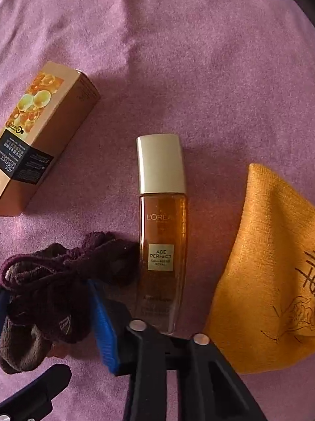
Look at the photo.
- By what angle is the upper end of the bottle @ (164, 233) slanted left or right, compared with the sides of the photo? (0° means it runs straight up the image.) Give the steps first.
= Ends: upper (158, 134); lower (155, 333)
Result: right by 1°
